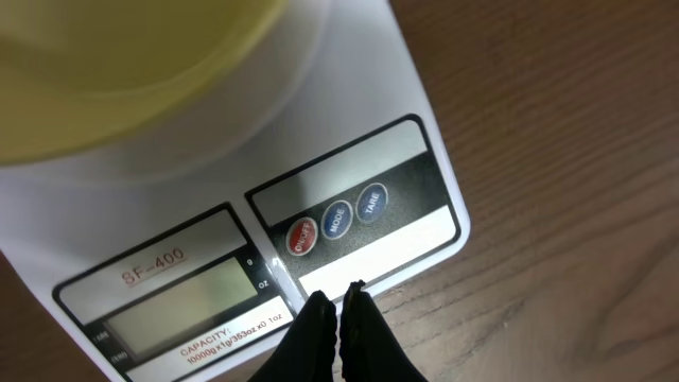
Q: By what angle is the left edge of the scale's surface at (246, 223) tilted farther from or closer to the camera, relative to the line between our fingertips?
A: closer by 10°
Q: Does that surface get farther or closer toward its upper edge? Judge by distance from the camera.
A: closer
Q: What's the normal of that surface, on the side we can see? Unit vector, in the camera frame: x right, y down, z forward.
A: (0.17, 0.24, -0.96)
